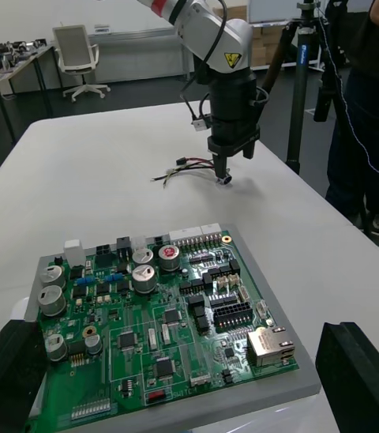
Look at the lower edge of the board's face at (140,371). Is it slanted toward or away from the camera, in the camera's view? toward
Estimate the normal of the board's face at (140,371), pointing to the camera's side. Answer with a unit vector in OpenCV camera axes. x=-0.05, y=-0.79, z=-0.61
